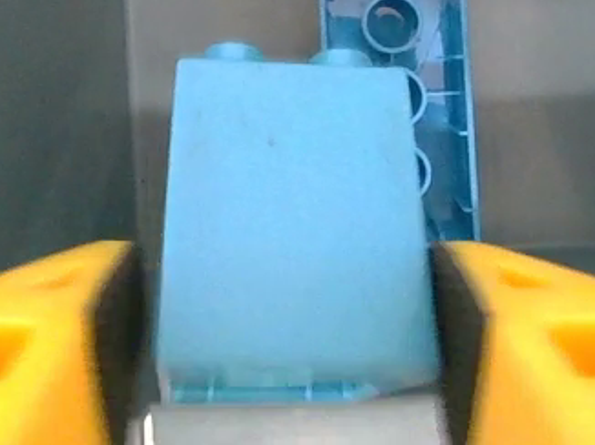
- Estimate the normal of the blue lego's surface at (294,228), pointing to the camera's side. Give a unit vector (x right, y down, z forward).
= [0.07, -0.26, -0.96]
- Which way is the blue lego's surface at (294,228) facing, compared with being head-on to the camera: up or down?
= up
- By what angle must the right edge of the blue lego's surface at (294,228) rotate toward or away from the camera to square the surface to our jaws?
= turn it toward the camera by 3 degrees
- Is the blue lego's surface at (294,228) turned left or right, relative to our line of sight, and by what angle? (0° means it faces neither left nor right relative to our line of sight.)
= right by 4 degrees
